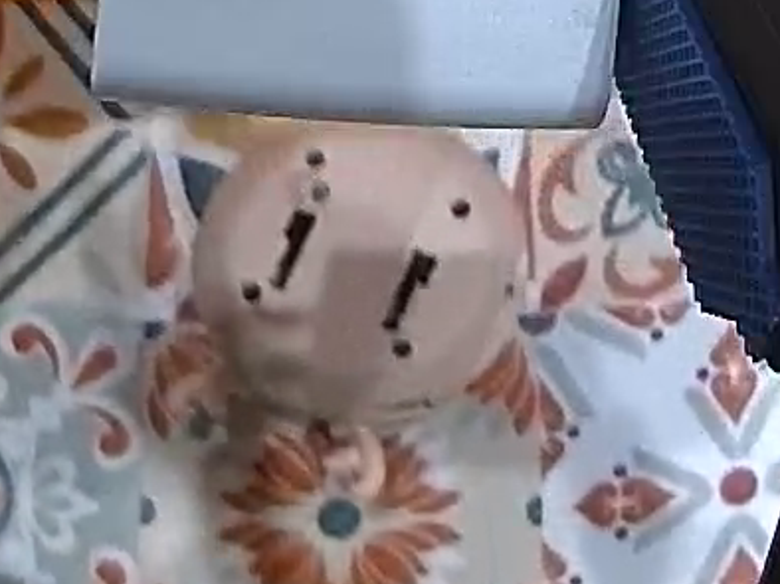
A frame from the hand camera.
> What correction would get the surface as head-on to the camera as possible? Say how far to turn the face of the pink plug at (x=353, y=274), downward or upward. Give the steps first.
Normal (right, down, forward): [-0.02, -0.14, -0.99]
Result: Turn it down by 9 deg
